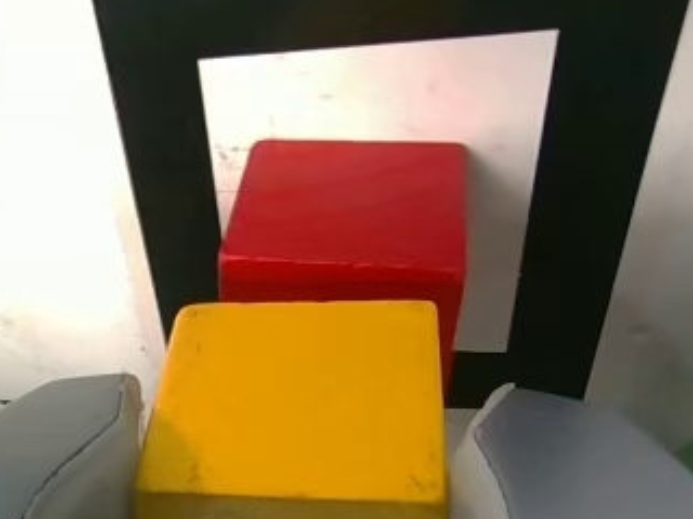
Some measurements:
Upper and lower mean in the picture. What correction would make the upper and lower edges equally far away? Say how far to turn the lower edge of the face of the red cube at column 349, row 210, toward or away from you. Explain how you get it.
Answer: Normal (right, down, forward): [0.05, -0.80, -0.60]
Result: Turn it away from me by 56°
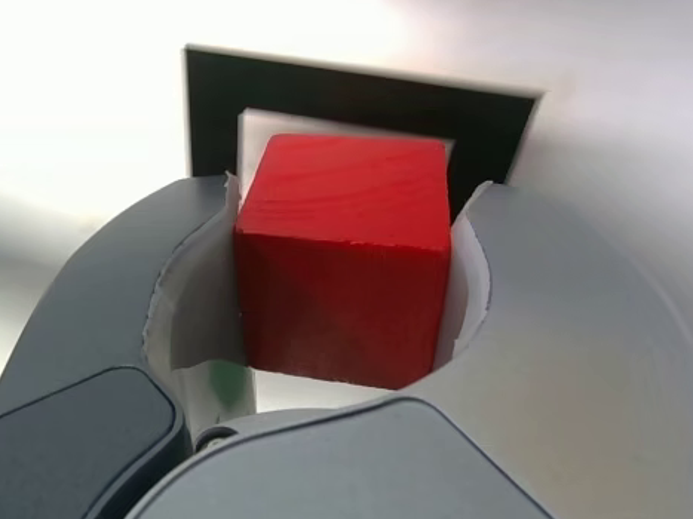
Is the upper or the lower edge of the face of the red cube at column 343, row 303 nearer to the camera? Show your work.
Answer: Normal (right, down, forward): [-0.11, 0.58, -0.80]
Result: The upper edge
